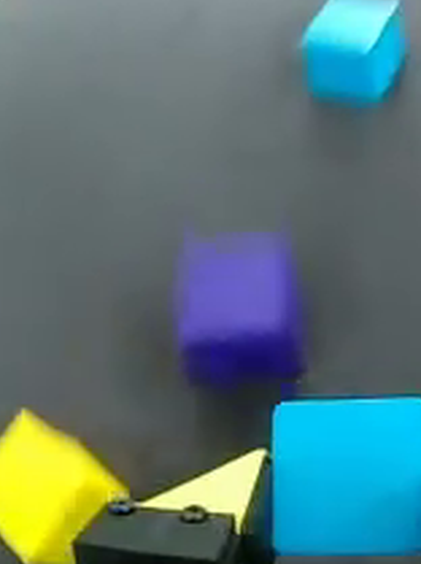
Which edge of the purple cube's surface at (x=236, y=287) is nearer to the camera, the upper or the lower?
lower
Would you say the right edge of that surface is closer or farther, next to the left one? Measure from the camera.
closer
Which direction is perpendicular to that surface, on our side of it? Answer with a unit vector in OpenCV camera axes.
[-0.31, -0.48, -0.82]
